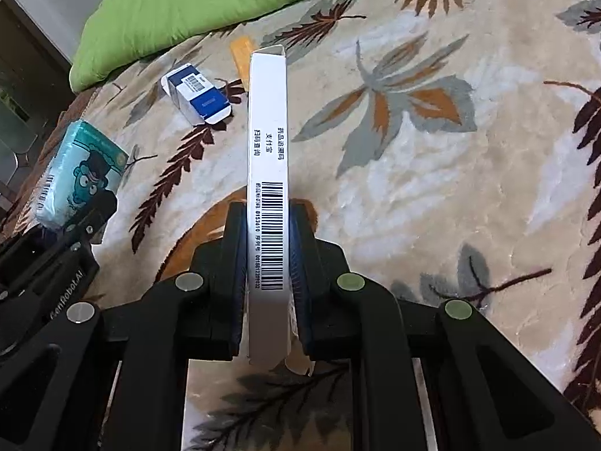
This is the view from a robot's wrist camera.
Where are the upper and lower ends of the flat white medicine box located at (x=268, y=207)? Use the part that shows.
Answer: (x=268, y=45) and (x=267, y=368)
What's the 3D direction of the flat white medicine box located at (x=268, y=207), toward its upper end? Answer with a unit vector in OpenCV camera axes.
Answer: (-0.02, -1.00, 0.08)
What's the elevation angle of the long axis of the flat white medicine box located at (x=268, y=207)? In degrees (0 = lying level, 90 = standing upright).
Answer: 25 degrees
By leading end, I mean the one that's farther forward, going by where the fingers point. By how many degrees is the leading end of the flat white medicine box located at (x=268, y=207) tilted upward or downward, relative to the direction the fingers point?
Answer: upward by 53 degrees
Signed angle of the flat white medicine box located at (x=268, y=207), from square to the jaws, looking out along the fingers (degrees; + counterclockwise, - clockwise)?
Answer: 0
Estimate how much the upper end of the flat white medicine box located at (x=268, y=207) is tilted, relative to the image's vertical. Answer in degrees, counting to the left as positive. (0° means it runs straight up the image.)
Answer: 0
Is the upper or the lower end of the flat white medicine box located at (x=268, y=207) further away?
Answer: the upper end
